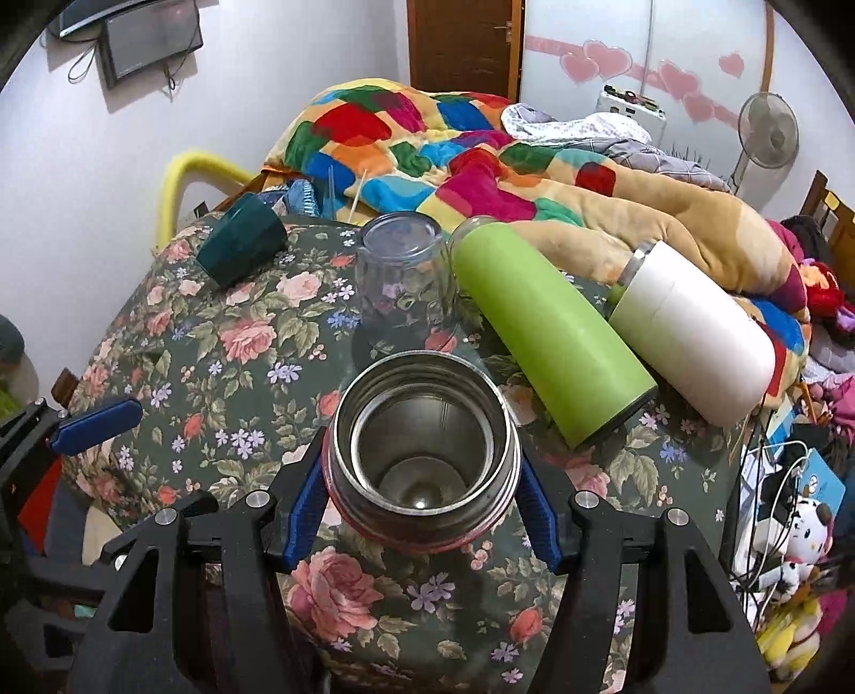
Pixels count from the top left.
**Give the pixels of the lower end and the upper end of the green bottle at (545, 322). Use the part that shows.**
(618, 426) and (461, 225)

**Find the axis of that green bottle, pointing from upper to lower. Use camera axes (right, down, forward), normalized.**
x=0.40, y=0.75, z=-0.53

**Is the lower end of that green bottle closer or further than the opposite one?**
closer

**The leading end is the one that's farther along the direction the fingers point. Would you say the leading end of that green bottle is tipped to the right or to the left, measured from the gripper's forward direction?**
to the left

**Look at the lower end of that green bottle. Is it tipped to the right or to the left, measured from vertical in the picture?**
to the right

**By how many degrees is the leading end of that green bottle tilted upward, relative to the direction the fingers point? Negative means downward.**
40

